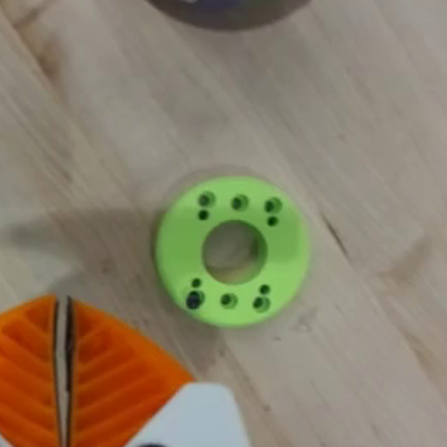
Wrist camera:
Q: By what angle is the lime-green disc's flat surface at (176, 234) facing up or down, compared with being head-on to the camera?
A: Down by 2 deg
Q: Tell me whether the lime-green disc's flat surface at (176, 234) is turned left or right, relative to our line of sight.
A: Right
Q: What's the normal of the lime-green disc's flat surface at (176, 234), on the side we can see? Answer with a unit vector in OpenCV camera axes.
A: (0.22, 0.01, -0.97)
